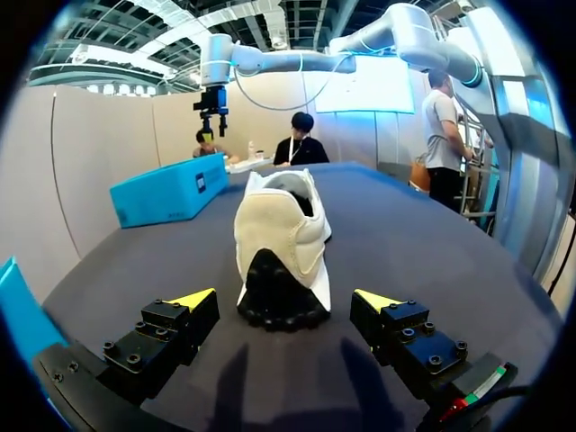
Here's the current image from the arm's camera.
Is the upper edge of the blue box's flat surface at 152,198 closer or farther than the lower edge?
Closer.
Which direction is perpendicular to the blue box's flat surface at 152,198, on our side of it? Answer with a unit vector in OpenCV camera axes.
(0.04, 0.43, -0.90)
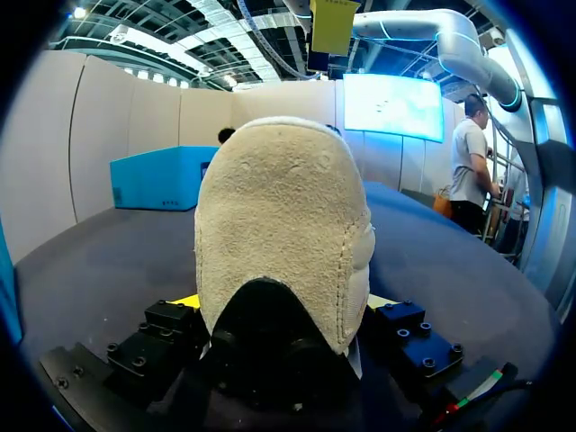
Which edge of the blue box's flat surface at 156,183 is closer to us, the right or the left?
The right edge.
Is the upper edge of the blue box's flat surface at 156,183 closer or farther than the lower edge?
Closer.
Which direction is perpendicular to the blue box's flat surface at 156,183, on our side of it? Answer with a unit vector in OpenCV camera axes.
(-0.09, 0.34, -0.94)
